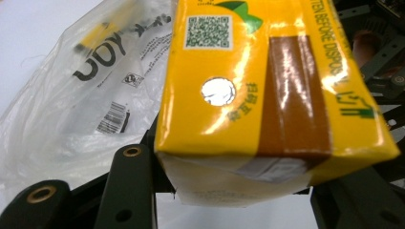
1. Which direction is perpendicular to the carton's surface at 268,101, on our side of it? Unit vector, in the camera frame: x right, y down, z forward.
(-0.02, -0.37, -0.93)
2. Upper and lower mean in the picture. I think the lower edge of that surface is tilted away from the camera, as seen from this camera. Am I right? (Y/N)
N
